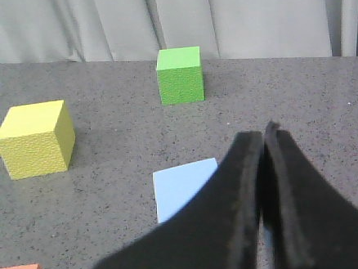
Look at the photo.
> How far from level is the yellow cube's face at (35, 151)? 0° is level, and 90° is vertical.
90°
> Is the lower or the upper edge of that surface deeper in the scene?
the lower edge
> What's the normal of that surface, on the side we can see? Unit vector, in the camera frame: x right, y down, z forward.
[0.08, 0.62, -0.78]
